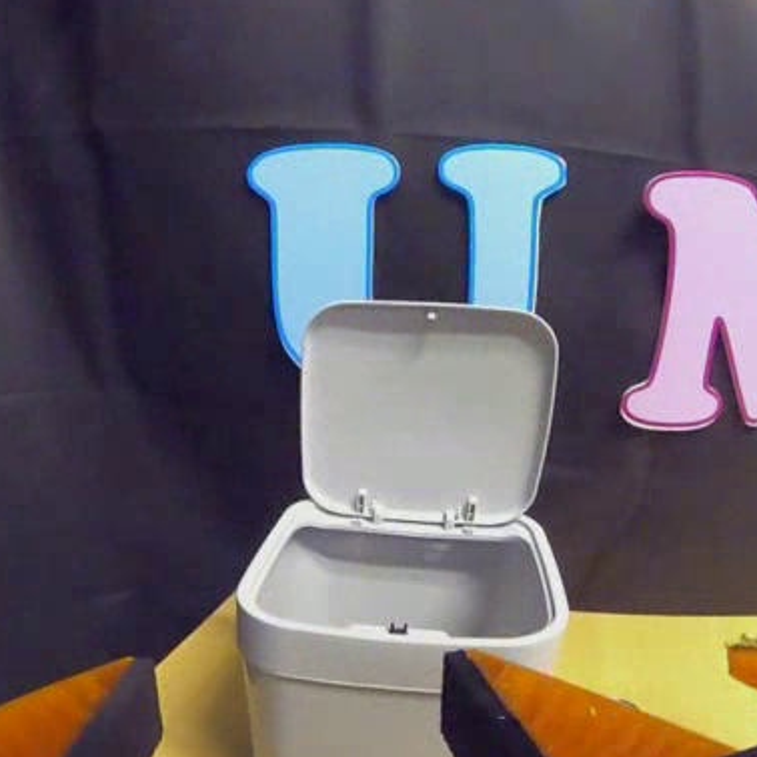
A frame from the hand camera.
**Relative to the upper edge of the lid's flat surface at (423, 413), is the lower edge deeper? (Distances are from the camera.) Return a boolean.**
true

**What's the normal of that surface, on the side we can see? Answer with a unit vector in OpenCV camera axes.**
[-0.06, 0.29, -0.95]

